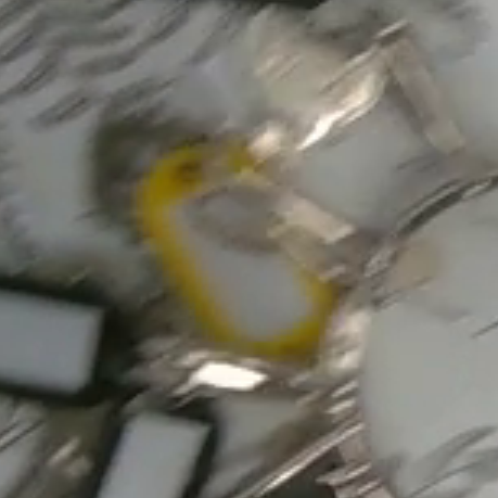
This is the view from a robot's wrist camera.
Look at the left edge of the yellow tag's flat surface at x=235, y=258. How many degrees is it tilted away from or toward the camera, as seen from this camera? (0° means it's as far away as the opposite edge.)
1 deg away from the camera
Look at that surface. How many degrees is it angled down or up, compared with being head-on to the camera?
5 deg down
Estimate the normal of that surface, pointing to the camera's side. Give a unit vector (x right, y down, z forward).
[0.00, 0.08, -1.00]
